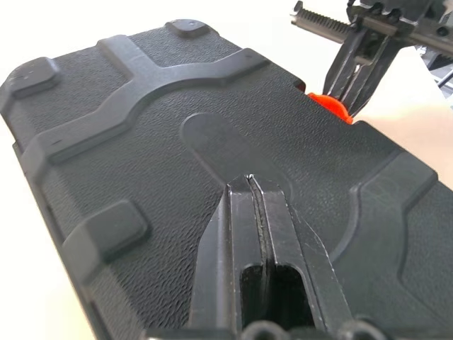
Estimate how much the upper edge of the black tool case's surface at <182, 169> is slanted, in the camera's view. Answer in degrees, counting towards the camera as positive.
-35
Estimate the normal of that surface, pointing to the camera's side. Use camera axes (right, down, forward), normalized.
[0.07, -0.57, -0.82]
